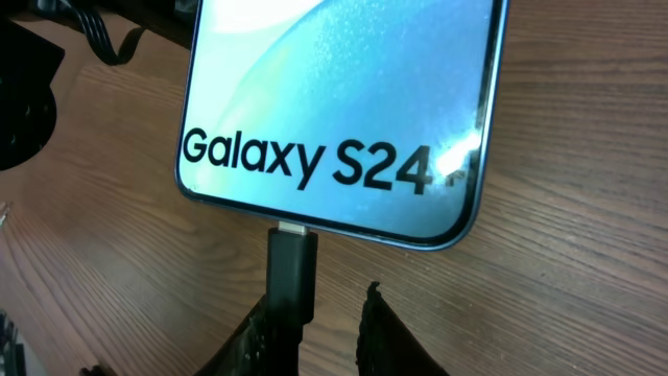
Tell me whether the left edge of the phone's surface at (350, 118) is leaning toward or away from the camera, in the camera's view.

Away.

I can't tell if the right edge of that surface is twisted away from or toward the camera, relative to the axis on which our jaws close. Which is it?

Toward.

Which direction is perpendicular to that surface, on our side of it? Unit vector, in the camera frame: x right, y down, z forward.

[-0.40, -0.05, -0.92]

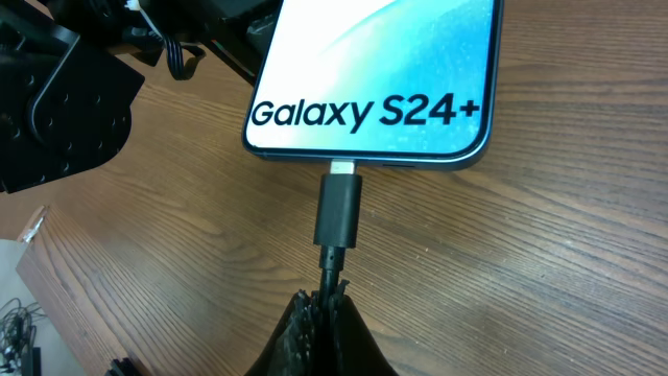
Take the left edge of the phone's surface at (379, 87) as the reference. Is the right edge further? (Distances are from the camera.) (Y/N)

N

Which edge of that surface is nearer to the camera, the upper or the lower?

Lower.

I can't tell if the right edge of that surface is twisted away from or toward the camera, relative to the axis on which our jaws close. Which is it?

Toward.

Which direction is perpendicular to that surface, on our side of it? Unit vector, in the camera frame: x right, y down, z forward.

[-0.38, -0.29, -0.88]

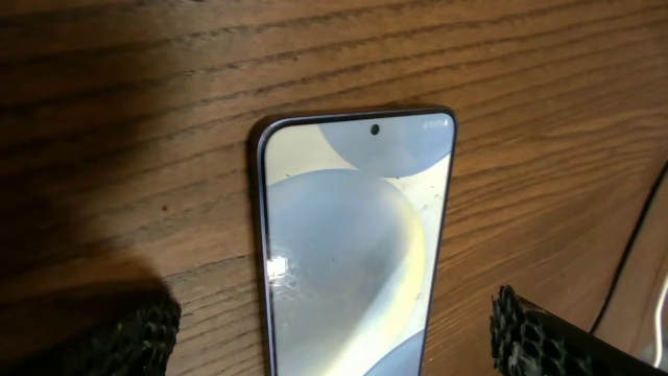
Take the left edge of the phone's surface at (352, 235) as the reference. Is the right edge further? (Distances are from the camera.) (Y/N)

Y

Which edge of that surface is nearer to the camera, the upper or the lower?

Upper.

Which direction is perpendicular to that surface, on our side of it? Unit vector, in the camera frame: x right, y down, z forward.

[0.47, 0.32, -0.82]

